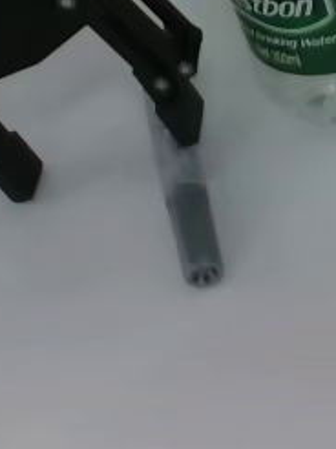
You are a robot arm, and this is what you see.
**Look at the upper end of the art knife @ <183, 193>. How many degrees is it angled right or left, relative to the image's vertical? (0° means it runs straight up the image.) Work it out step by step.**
Ends: upper <156, 103>; lower <210, 285>
Result: Left by 16 degrees

